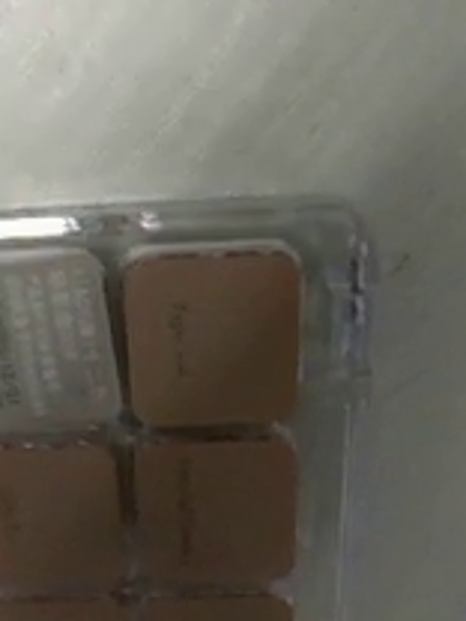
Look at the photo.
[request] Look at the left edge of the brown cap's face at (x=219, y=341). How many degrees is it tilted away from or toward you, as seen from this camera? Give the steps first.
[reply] Normal (right, down, forward): x=-0.01, y=0.35, z=-0.94
Result: Away by 1 degree
